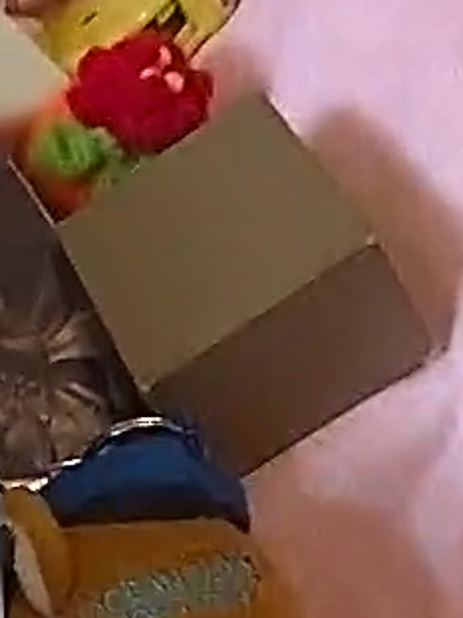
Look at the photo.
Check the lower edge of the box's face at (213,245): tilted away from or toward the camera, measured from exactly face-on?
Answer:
toward
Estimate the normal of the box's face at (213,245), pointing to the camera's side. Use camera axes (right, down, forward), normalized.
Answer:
x=-0.38, y=-0.54, z=-0.76
